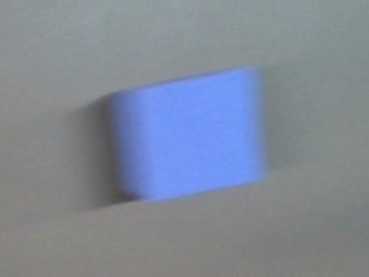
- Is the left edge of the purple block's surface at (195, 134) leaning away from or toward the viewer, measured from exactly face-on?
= toward
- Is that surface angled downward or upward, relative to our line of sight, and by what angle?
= down by 5°
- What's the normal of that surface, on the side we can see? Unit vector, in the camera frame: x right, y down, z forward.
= (0.27, 0.09, -0.96)
